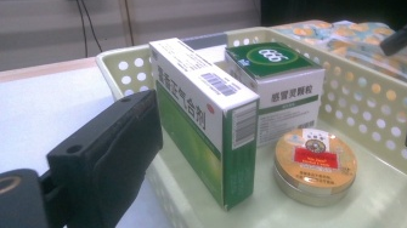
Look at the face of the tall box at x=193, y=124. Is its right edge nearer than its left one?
Yep.
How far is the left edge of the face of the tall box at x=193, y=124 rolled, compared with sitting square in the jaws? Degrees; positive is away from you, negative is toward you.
51
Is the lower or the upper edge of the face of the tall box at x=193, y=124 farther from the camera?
Lower.
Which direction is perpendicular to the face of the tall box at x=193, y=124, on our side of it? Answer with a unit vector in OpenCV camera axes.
(-0.88, 0.29, -0.38)
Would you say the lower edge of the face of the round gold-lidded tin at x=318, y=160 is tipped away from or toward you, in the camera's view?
Toward.
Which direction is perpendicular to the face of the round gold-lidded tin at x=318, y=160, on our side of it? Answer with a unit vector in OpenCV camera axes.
(-0.08, -0.78, -0.62)
